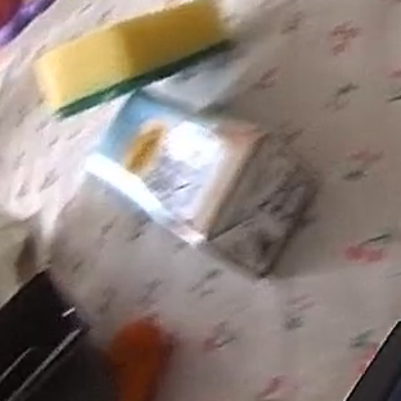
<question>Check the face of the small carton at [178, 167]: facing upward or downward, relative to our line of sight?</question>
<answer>Upward</answer>
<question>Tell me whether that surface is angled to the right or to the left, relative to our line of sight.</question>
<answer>To the left</answer>
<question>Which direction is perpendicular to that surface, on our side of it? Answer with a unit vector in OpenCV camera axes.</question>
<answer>(-0.70, -0.44, -0.56)</answer>
